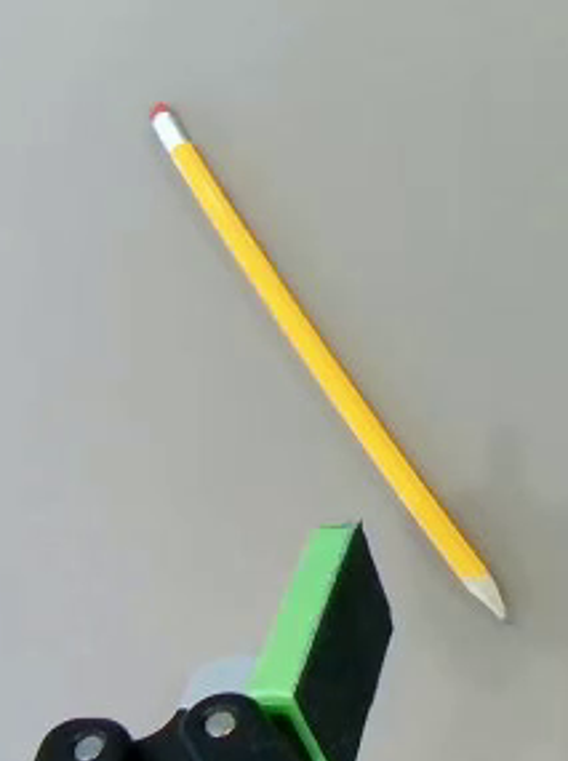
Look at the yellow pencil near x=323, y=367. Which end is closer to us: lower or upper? The lower end.
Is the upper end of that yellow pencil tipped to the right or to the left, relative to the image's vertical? To the left.
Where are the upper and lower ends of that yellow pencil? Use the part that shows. x=157, y=106 and x=508, y=615
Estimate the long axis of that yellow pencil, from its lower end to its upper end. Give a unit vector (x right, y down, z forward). x=-0.54, y=-0.80, z=0.27
